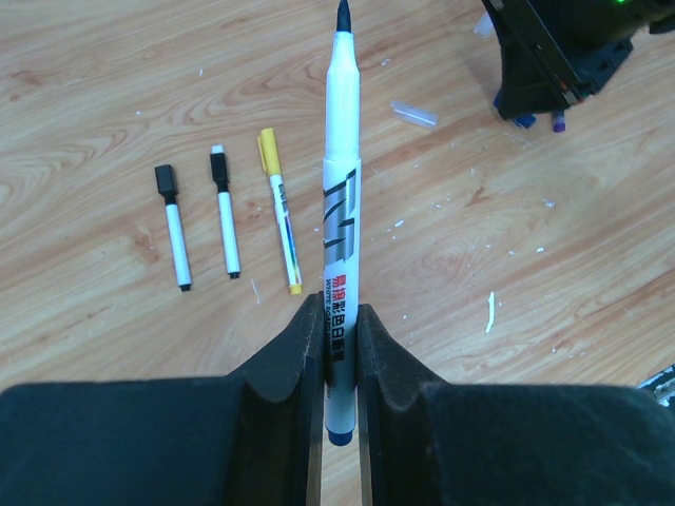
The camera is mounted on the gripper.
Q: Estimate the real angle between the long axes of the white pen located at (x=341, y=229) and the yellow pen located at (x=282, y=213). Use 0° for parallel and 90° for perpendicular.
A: 32 deg.
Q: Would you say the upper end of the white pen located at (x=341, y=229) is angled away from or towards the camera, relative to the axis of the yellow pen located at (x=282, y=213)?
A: Towards.
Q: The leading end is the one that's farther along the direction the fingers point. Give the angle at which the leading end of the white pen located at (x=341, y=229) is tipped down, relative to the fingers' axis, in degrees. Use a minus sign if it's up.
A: -61
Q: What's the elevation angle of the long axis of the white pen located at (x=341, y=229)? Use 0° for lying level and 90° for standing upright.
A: 30 deg.
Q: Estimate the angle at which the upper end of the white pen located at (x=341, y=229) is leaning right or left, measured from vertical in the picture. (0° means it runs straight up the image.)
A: 0 deg.
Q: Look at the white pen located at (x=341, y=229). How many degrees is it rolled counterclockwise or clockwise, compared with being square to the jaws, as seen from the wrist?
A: Counterclockwise by 1 deg.
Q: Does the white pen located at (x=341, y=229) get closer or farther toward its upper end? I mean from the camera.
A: Closer.
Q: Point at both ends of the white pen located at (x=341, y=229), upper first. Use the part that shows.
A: (x=343, y=0) and (x=340, y=445)
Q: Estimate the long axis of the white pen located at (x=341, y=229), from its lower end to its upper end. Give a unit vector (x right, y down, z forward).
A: x=0.00, y=-0.94, z=-0.35
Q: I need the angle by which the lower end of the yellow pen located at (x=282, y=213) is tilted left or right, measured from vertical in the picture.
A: Right by 11 deg.
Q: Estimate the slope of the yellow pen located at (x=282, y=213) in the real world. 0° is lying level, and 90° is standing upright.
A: 1 deg.
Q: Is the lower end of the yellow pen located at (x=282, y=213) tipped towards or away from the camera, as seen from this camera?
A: Towards.
